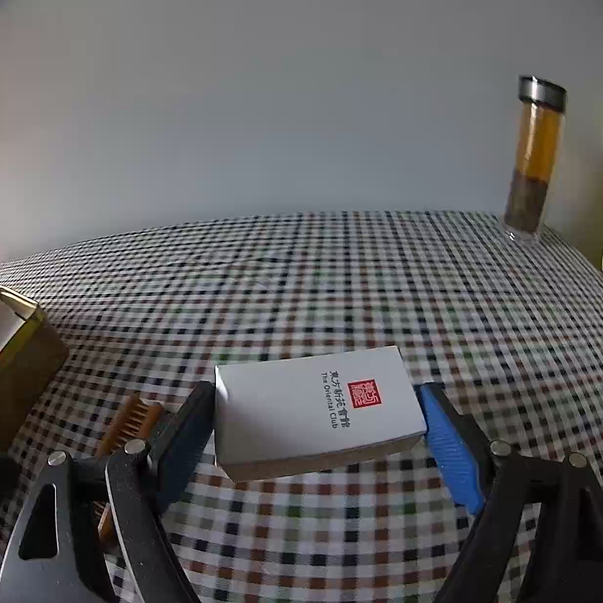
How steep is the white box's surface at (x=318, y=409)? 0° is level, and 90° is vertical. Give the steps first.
Normal (right, down, forward): [-0.01, -0.66, -0.75]
Up: [-0.06, -0.77, -0.63]
Result: 10 degrees
